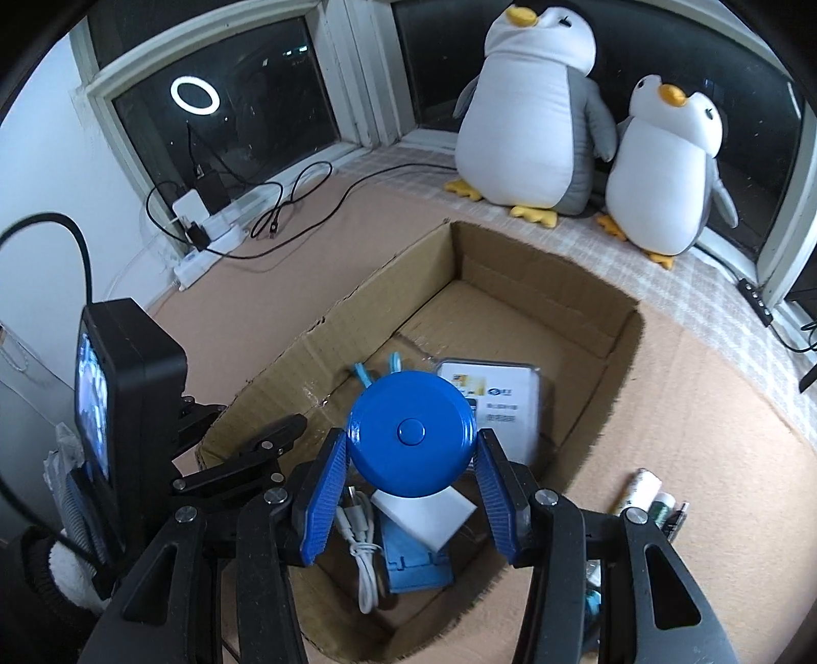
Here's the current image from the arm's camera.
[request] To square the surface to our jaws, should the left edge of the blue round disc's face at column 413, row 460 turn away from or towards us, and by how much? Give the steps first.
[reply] Normal (right, down, forward): (-0.08, -0.32, -0.94)
Line between the fingertips: (1.00, 0.00, 0.00)
Result: turn it towards us by 4 degrees
